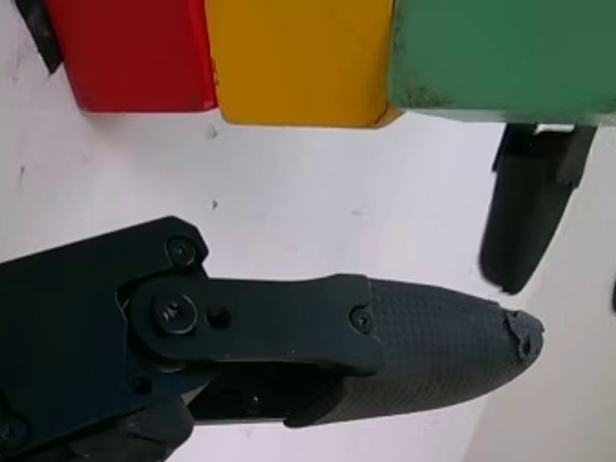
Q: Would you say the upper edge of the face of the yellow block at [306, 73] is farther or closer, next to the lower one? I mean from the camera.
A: Closer
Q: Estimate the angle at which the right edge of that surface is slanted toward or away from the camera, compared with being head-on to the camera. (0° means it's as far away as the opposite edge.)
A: 19° toward
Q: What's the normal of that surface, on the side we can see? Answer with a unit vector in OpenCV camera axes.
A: x=-0.32, y=0.41, z=-0.86
